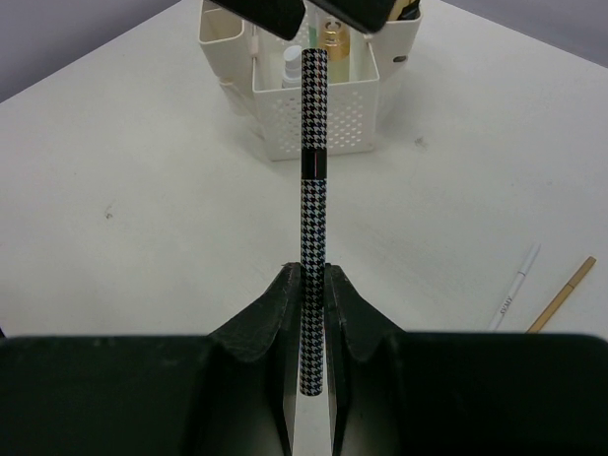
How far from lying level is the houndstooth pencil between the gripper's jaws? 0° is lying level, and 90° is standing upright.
36°

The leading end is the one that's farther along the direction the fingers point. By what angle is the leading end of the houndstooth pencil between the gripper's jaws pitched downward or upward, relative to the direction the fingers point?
up by 46°

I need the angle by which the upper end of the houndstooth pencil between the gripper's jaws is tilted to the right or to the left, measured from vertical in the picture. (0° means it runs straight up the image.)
0°

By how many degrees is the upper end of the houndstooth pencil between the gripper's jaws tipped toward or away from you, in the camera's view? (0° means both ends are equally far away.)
toward by 6°

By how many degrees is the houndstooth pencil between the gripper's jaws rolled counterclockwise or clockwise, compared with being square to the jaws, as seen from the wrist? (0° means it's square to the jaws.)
CW by 1°

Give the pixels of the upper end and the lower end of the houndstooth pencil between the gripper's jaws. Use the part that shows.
313,49 and 311,395

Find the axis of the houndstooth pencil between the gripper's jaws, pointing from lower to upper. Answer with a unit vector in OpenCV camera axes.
[0.00, -0.99, -0.11]

